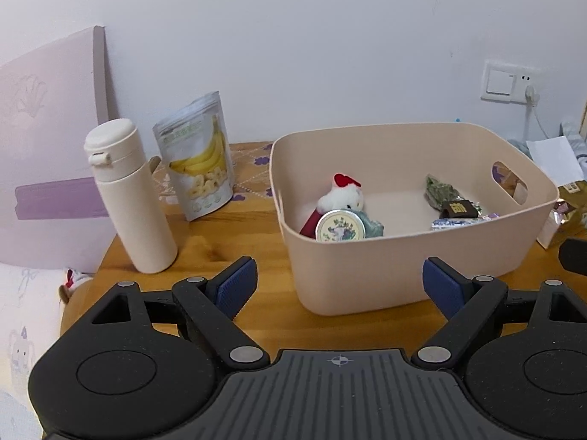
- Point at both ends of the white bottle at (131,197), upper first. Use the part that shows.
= (107,121) and (163,269)
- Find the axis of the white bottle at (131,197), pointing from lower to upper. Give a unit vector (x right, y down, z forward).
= x=-0.06, y=-0.76, z=-0.65
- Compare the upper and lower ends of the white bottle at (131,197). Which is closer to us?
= Upper.
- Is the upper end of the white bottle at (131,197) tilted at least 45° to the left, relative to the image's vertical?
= No.
